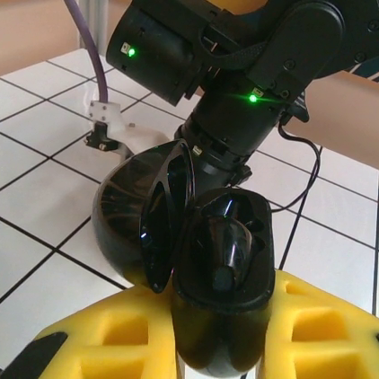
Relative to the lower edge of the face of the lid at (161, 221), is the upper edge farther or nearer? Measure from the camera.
Farther
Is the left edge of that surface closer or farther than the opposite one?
Closer
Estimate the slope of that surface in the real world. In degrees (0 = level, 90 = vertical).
67°
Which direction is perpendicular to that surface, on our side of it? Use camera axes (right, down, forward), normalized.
x=0.97, y=-0.09, z=-0.23
